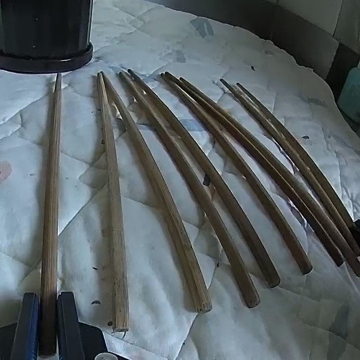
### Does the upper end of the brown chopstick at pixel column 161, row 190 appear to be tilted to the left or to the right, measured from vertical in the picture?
to the left

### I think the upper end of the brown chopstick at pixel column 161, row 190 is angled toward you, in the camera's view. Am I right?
no

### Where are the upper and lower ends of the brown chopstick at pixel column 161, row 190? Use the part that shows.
column 103, row 74 and column 205, row 312

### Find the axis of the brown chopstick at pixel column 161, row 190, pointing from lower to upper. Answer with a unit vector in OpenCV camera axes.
x=-0.35, y=-0.70, z=0.62

